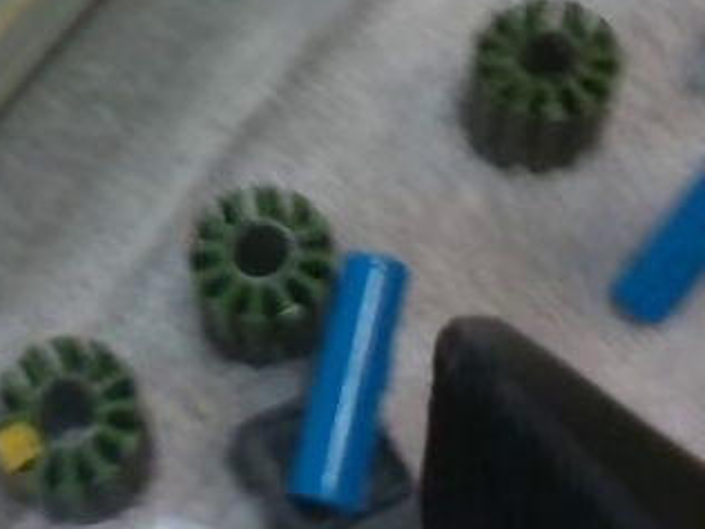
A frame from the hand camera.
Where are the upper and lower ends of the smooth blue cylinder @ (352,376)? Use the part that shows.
(379,252) and (324,505)
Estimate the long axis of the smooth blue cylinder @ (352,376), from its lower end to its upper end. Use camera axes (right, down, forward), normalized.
[0.23, -0.94, 0.26]
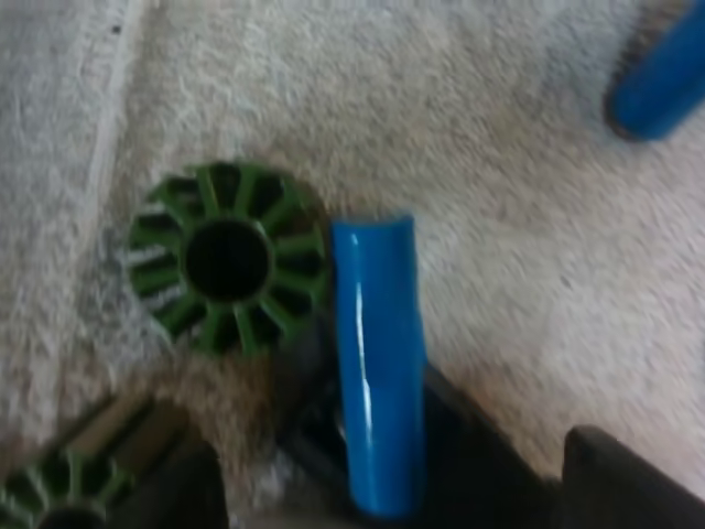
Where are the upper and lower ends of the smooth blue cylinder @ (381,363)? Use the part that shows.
(375,218) and (388,518)
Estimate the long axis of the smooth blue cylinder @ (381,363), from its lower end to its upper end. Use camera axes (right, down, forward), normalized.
[-0.05, -0.96, -0.26]
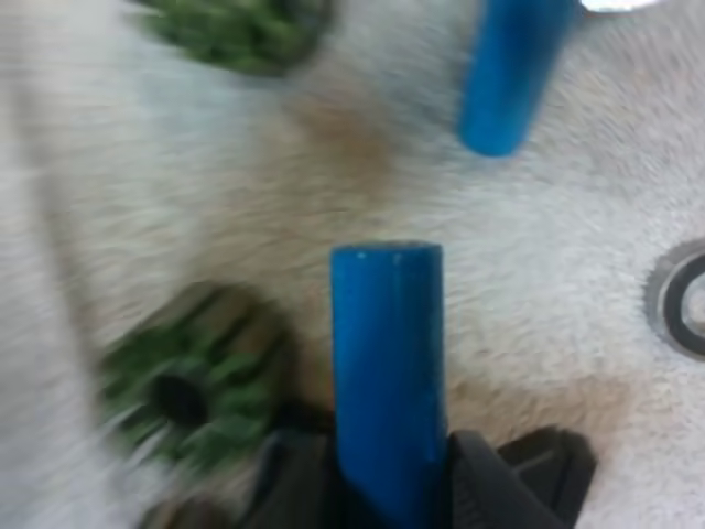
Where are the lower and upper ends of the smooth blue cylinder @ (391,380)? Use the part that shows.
(398,528) and (384,243)
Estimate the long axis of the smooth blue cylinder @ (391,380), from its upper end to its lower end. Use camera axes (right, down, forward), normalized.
[0.05, 0.99, 0.10]
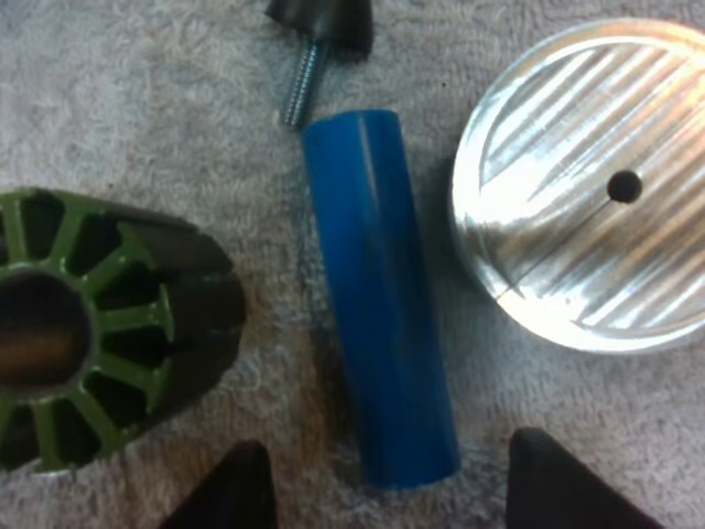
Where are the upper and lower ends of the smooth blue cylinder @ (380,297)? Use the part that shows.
(349,113) and (412,486)
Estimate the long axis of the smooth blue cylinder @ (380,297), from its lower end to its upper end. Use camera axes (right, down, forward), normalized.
[-0.17, -0.99, -0.02]
